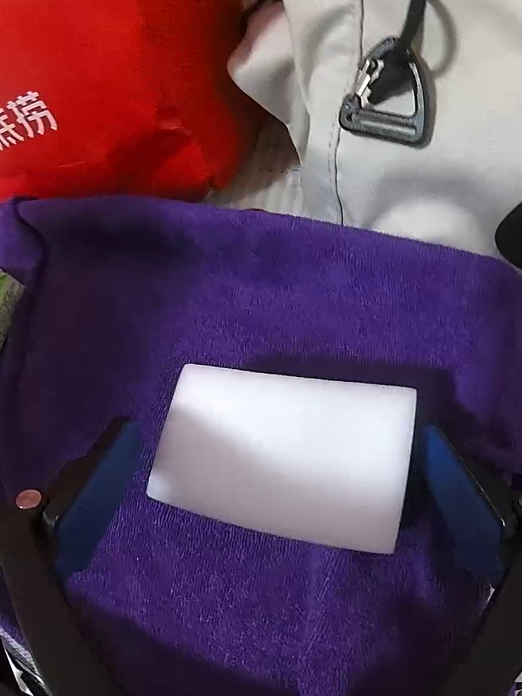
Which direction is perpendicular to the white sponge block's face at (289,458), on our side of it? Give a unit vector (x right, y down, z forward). (-0.25, -0.32, -0.91)
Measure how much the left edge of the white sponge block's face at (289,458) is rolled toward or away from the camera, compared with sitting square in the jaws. away by 12 deg
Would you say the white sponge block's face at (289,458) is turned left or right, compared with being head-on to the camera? left
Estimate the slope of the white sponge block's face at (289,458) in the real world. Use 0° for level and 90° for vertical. 5 deg
